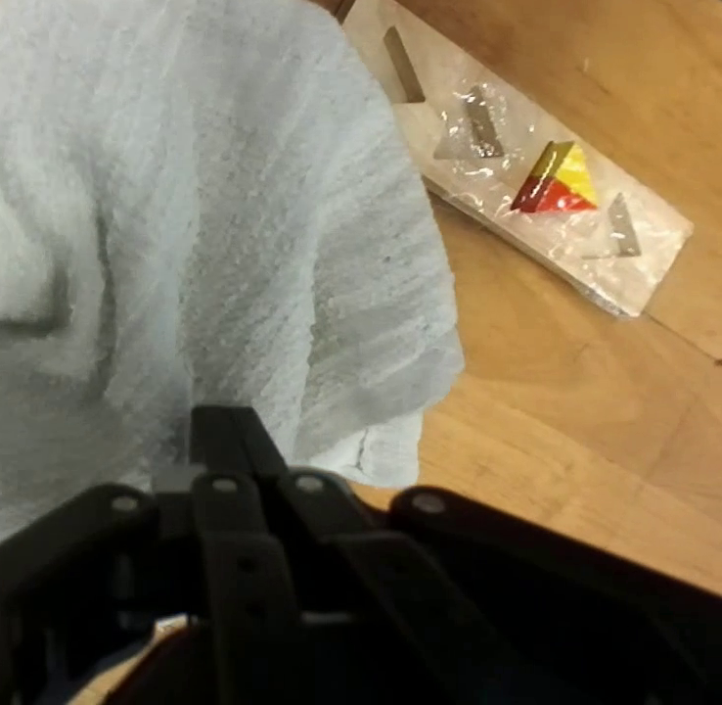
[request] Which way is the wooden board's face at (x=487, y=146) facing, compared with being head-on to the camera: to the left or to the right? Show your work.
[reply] Normal (right, down, forward): x=0.48, y=0.23, z=-0.85
Result: right
